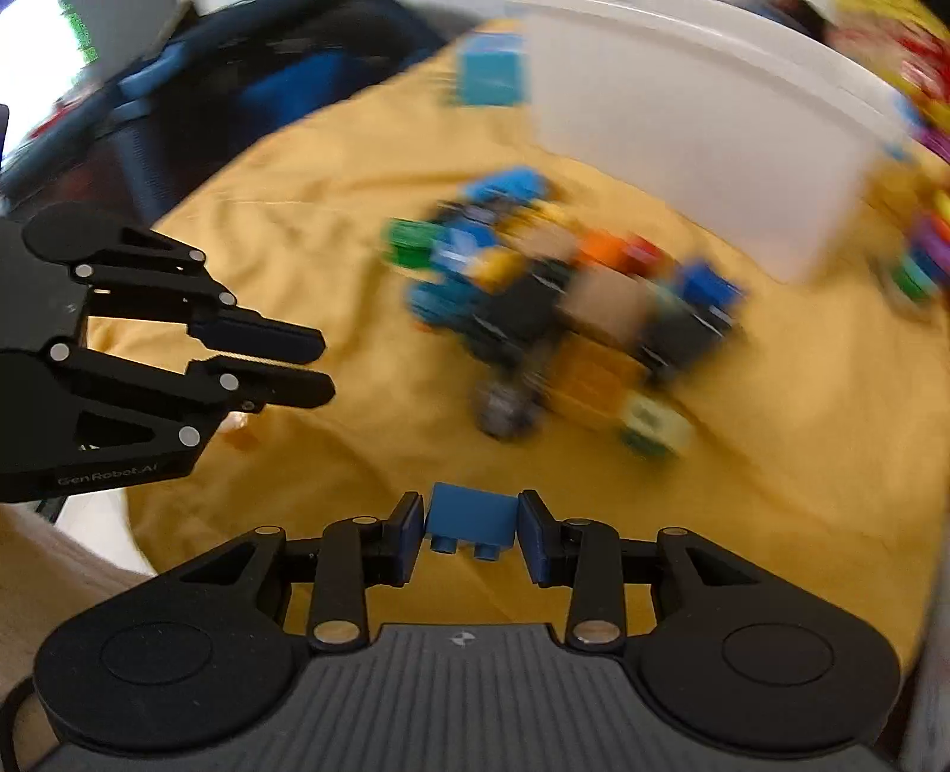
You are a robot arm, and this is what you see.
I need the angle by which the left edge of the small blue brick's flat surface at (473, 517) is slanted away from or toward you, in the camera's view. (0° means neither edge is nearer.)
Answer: 1° toward me.
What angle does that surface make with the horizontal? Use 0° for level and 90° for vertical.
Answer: 15°.
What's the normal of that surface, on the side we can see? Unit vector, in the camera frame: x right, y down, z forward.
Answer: x=0.02, y=-0.28, z=-0.96
